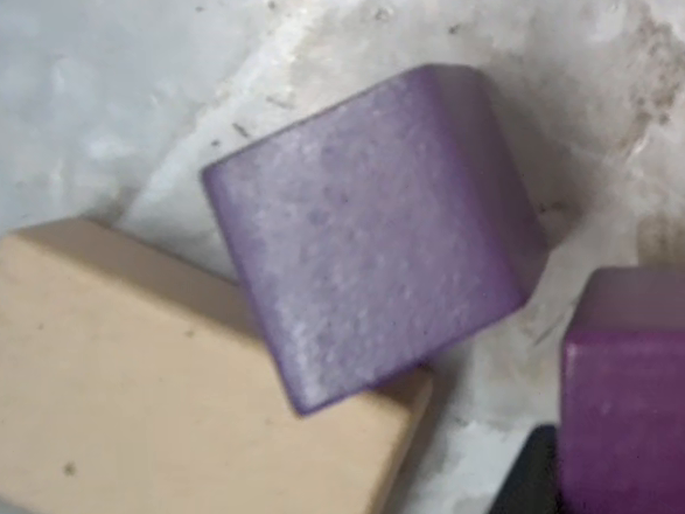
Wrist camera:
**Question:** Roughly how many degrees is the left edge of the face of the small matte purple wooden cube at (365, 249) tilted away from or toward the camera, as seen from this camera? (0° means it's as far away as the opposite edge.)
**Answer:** 18 degrees away from the camera

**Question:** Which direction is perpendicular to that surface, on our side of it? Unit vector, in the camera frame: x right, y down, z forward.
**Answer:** [-0.32, 0.18, -0.93]

